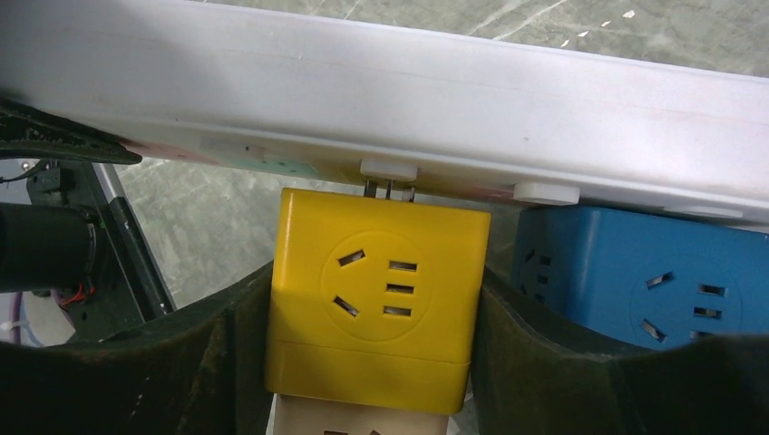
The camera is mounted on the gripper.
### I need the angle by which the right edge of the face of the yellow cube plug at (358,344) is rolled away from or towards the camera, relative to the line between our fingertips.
1 degree towards the camera

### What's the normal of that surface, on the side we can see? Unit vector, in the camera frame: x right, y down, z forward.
(-0.04, 0.03, -1.00)

